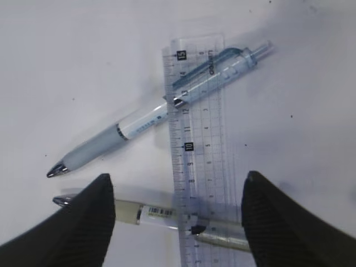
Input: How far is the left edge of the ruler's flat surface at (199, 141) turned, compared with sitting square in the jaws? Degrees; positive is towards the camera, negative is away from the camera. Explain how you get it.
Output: Normal (right, down, forward): (-0.08, 0.20, -0.98)
Line between the fingertips: (1.00, -0.01, 0.02)
Result: -6
